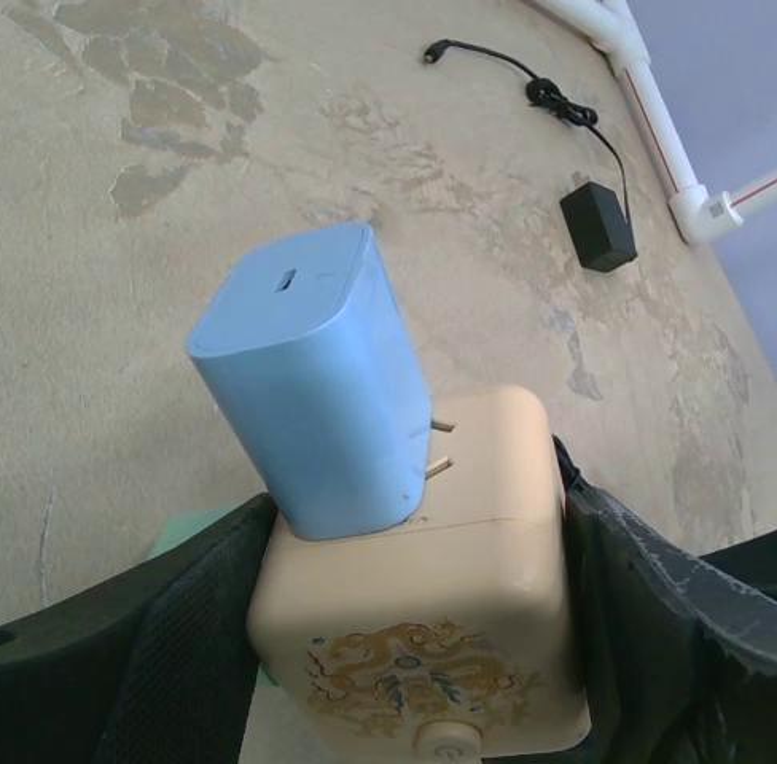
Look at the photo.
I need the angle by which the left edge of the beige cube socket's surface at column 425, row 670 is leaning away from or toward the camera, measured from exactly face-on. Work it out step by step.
Normal (right, down, forward): x=-0.11, y=0.53, z=-0.84
Result: 6° away from the camera.
